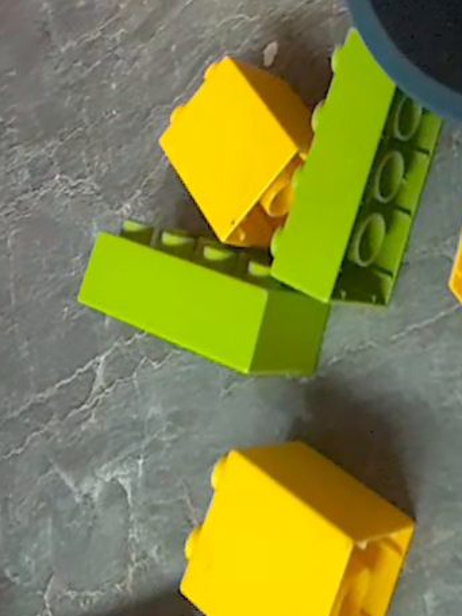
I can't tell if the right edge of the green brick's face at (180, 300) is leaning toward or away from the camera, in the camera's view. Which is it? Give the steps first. Normal (right, down, forward): x=-0.60, y=-0.06, z=-0.80
Result: toward
